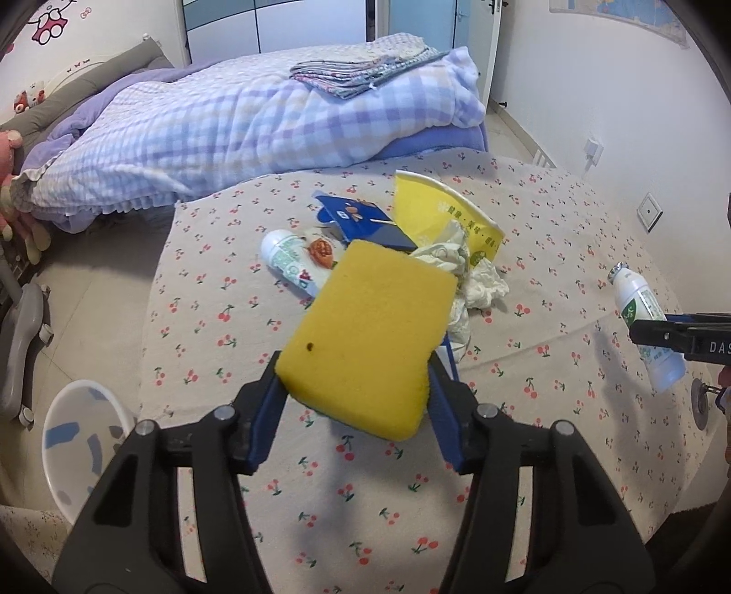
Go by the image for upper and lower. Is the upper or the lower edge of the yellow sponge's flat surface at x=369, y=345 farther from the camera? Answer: The upper edge.
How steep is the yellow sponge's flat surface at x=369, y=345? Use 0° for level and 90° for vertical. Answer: 4°.
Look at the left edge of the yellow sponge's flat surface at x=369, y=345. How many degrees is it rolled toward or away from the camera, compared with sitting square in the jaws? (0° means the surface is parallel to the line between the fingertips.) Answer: 3° toward the camera.
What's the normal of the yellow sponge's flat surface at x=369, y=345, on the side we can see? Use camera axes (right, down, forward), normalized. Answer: [0.09, -0.55, -0.83]
